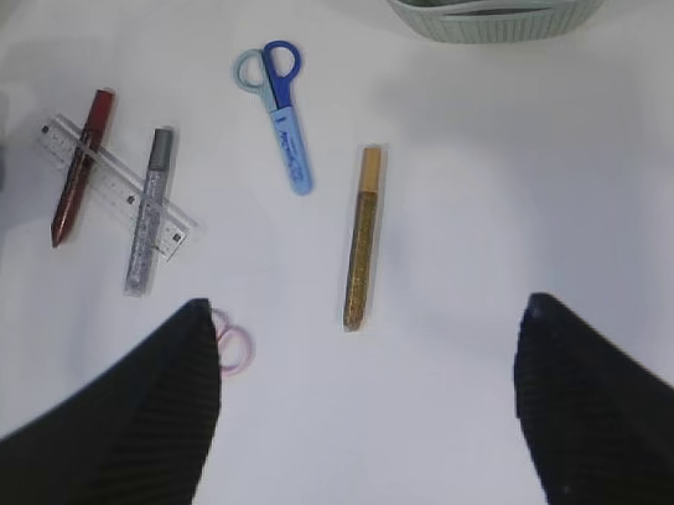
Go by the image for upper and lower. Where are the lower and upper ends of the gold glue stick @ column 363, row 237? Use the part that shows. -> column 353, row 331 and column 373, row 146
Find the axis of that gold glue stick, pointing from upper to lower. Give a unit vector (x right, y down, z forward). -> x=-0.11, y=0.99, z=-0.01
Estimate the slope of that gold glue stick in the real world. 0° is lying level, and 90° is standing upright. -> 0 deg
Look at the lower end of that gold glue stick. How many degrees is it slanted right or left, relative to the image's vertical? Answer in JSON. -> {"direction": "left", "degrees": 6}
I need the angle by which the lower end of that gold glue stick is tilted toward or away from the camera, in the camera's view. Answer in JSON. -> {"direction": "toward", "degrees": 2}
